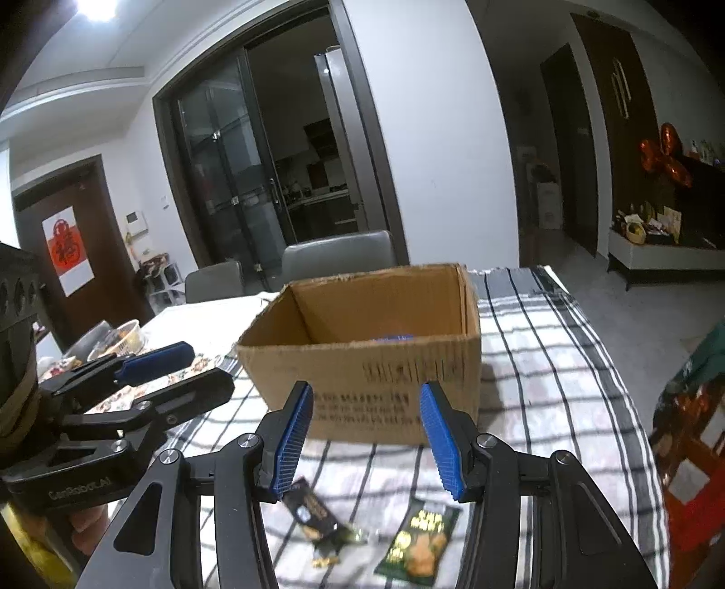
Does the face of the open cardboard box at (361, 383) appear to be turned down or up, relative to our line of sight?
Down.
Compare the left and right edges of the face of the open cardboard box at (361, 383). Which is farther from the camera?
Left.
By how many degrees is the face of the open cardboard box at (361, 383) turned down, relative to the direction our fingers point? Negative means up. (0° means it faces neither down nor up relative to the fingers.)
19
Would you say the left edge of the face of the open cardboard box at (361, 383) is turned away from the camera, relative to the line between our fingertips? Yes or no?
Yes.
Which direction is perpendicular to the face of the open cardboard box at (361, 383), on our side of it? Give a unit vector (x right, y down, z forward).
x=-0.22, y=0.49, z=-0.85
